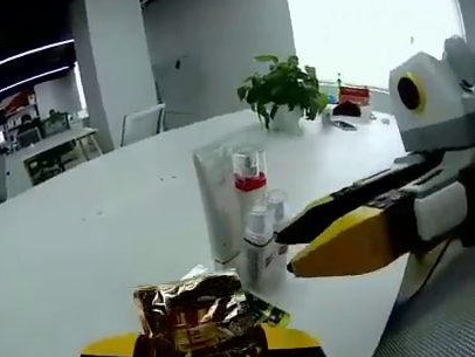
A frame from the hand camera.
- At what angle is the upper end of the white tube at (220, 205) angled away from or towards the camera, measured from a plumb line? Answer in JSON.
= {"direction": "away", "degrees": 2}
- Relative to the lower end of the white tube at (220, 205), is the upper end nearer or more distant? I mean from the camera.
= Nearer.
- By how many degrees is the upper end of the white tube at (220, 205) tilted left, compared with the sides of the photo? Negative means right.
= 9
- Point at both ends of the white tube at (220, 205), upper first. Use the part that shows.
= (210, 145) and (229, 264)
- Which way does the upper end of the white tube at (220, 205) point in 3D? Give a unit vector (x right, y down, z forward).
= x=-0.11, y=-0.92, z=-0.38
